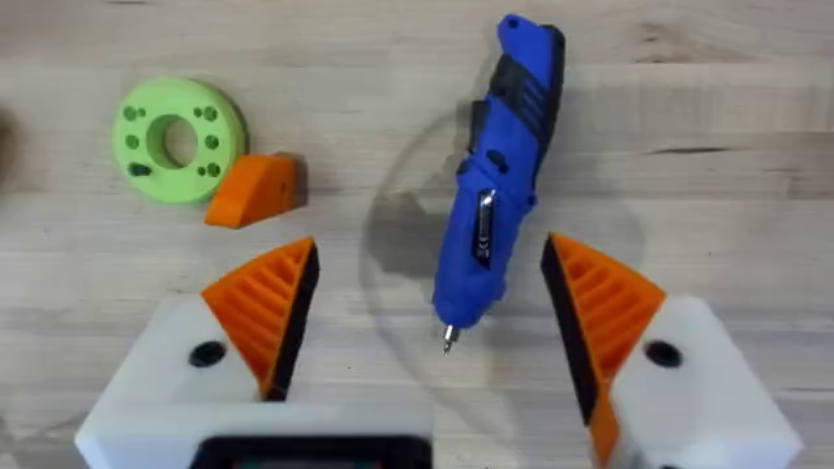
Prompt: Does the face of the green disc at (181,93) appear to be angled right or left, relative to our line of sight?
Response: left

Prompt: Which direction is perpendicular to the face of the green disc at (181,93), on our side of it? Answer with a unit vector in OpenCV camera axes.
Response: x=-0.08, y=0.17, z=-0.98

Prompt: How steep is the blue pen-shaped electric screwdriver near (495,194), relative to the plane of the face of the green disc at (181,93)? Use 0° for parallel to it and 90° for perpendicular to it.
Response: 3 degrees

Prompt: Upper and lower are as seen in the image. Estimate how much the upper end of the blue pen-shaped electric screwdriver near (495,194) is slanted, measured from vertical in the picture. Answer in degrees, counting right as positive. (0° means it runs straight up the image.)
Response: 17

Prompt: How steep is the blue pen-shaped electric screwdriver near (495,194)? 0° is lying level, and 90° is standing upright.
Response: 3 degrees

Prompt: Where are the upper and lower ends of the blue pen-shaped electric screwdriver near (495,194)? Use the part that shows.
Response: (547,22) and (446,352)

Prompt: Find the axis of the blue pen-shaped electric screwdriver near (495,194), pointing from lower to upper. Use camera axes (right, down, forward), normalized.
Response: x=0.27, y=-0.95, z=-0.13

